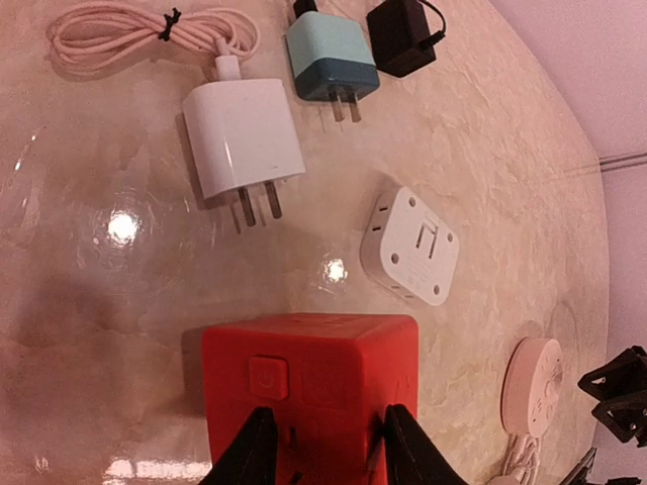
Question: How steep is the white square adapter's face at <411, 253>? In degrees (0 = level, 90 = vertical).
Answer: 0 degrees.

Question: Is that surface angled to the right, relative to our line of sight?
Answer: Yes.

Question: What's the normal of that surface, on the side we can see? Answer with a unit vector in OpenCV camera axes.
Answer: x=0.58, y=-0.10, z=-0.81

